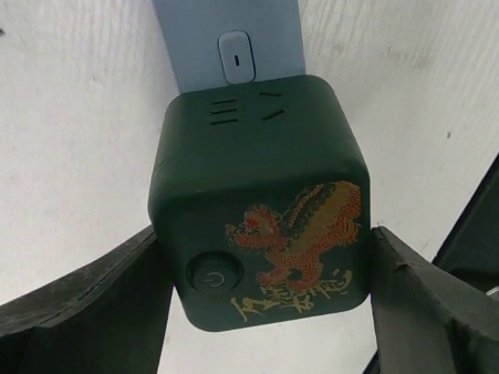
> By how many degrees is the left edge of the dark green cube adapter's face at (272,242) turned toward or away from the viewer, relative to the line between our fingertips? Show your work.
Normal (right, down, forward): (0.03, 0.50, -0.87)
Line between the fingertips: (1.00, 0.01, -0.09)
Result: 7° toward the viewer
